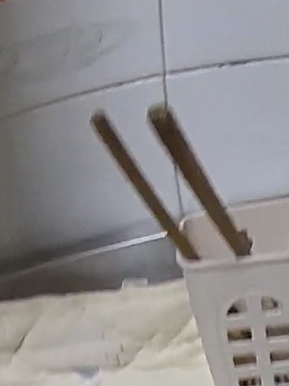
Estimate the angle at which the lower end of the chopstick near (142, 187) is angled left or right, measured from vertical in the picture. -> Right by 34 degrees
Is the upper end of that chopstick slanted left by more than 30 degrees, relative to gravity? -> No
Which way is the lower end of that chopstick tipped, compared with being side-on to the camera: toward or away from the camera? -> Away
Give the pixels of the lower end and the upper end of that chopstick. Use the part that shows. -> (194, 261) and (94, 113)
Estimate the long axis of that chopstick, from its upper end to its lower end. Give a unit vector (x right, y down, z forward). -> x=0.50, y=0.68, z=0.55
